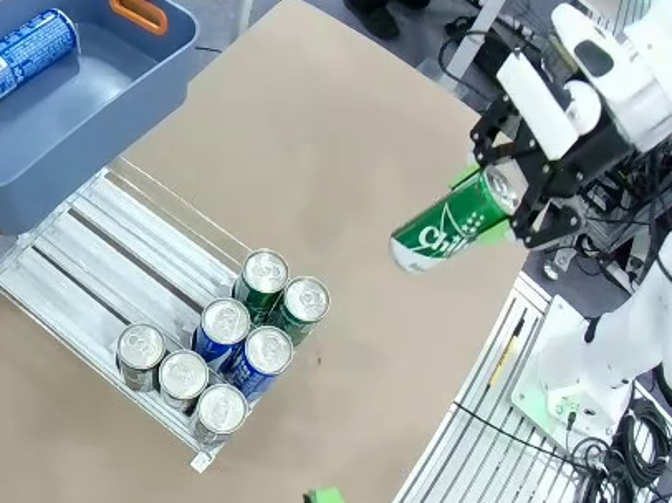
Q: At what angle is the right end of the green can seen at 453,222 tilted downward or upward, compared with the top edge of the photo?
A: 35° upward
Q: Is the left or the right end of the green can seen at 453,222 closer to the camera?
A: the right end
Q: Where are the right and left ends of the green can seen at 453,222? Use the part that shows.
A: 509,182 and 396,262
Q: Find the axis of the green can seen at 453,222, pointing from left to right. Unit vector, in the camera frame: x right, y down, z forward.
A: (0.61, -0.47, -0.63)
